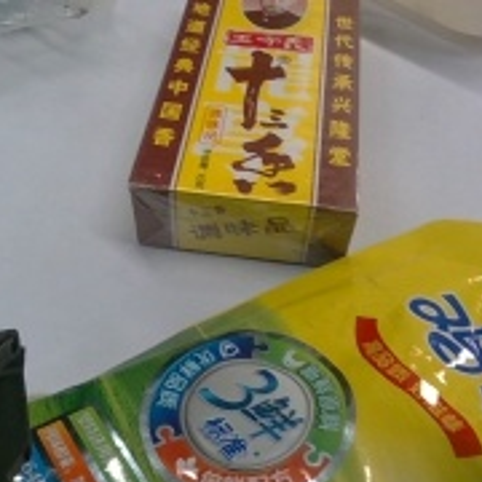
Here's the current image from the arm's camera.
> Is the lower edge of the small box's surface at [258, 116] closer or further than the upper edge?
closer
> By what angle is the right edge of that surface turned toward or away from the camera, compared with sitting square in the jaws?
1° away from the camera
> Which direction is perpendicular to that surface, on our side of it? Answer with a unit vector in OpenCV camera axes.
(0.03, -0.64, -0.76)
